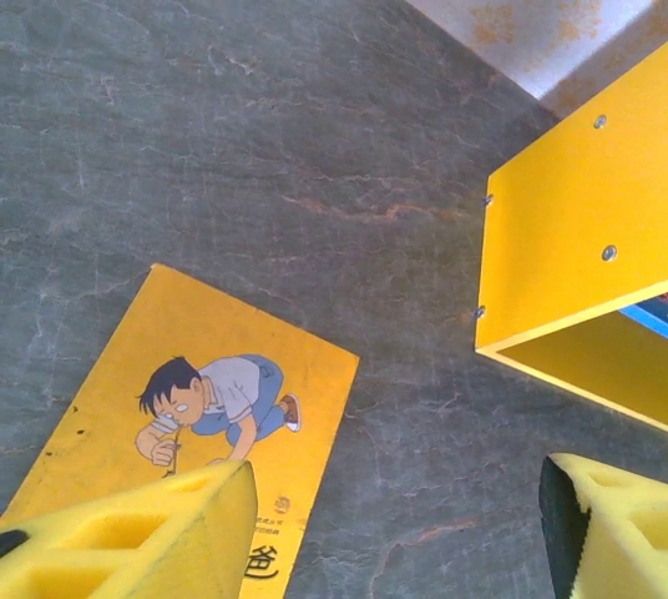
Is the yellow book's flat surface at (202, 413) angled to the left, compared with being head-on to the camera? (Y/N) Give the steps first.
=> Normal (right, down, forward): (0.40, -0.33, -0.85)
Result: N
